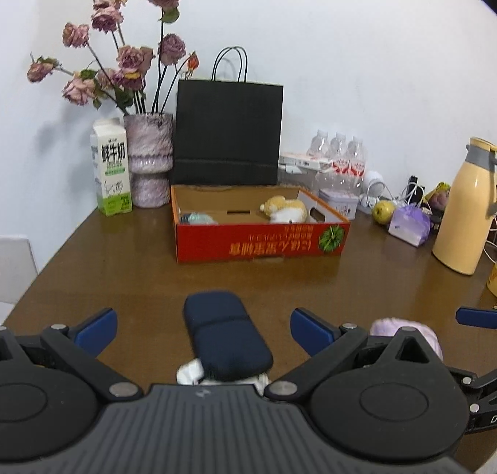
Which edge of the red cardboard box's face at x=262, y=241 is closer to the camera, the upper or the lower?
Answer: The upper edge
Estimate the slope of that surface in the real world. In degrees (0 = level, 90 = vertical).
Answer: 88°
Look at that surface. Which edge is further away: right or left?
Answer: The right edge
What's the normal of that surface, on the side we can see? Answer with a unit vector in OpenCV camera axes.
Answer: (0.27, 0.48, -0.83)
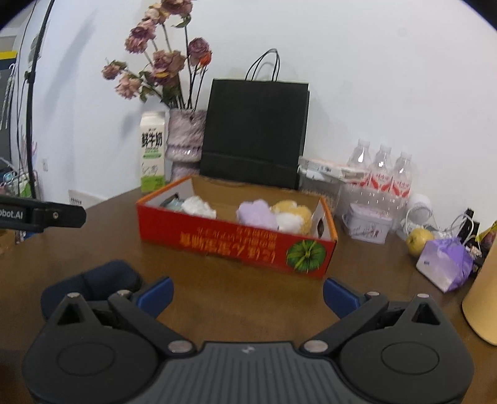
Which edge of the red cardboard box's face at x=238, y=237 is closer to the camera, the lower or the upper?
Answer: The upper edge
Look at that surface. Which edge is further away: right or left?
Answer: The left edge
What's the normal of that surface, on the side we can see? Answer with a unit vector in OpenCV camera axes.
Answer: (-0.20, 0.34, -0.92)
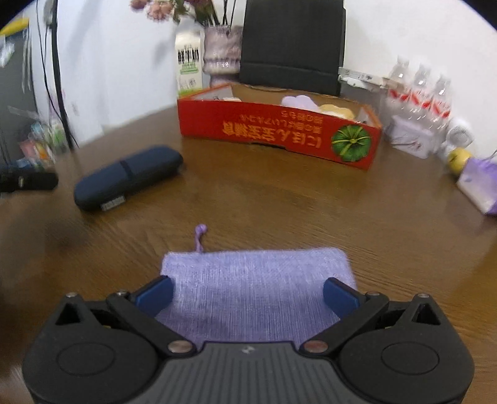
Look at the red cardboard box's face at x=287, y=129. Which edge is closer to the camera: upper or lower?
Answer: The upper edge
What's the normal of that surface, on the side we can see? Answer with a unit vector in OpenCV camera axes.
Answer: (-0.33, 0.58, -0.74)
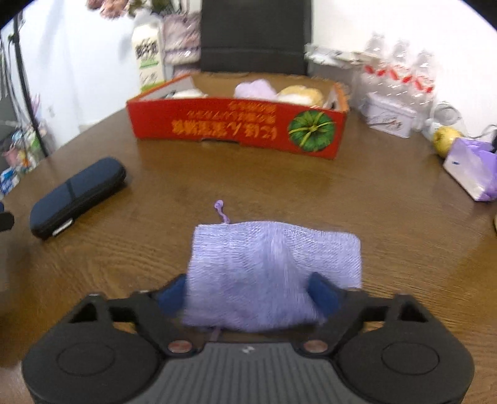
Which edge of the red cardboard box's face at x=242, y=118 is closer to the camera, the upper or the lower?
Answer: The upper edge
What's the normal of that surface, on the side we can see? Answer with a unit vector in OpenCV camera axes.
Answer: (-0.26, 0.66, -0.70)
